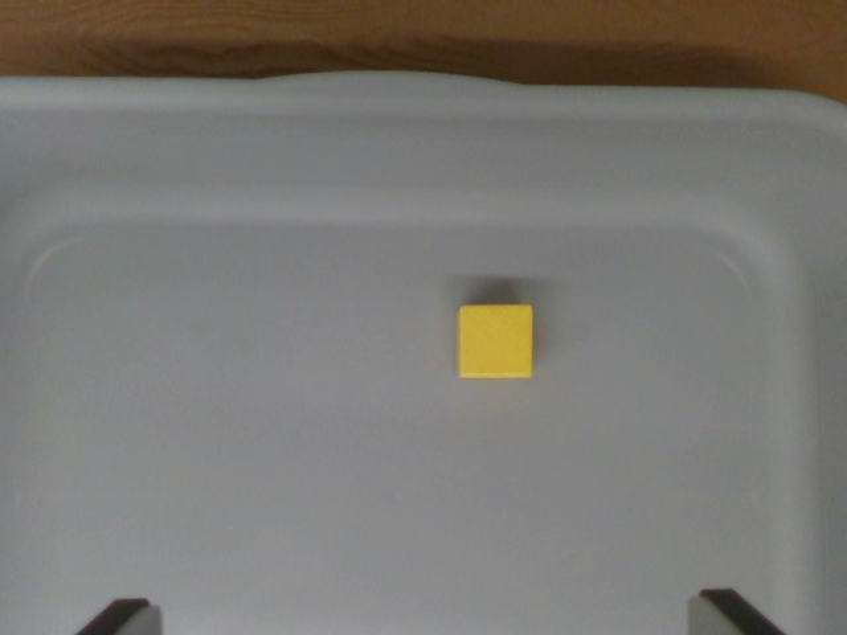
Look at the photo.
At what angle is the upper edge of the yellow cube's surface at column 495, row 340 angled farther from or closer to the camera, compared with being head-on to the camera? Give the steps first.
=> Normal (right, down, forward): [0.04, -0.08, -1.00]
Result: farther from the camera by 3 degrees
